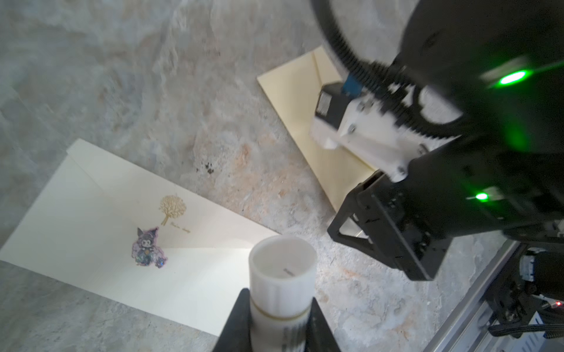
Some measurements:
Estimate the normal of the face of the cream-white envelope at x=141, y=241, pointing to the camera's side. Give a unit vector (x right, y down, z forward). [0.29, -0.18, -0.94]
